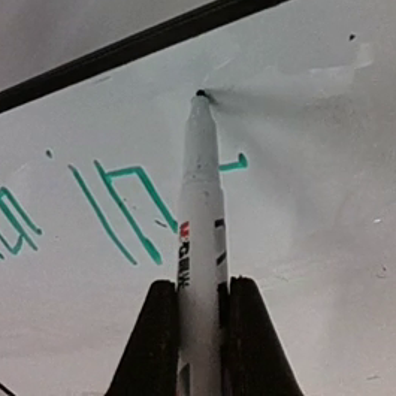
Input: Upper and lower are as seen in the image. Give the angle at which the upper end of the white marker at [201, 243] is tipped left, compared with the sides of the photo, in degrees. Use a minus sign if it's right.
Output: 0
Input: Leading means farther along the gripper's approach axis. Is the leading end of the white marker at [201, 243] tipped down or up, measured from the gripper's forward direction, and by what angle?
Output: 2 deg up
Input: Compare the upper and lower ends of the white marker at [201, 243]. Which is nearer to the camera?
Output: lower
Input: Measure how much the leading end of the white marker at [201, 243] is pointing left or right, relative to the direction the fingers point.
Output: 0 deg
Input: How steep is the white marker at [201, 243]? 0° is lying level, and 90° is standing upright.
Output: 23 deg
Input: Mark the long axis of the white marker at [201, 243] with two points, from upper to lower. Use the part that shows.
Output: [202, 91] and [201, 395]
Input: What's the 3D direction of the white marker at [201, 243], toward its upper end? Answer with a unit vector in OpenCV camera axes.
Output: (0.01, -0.72, 0.69)
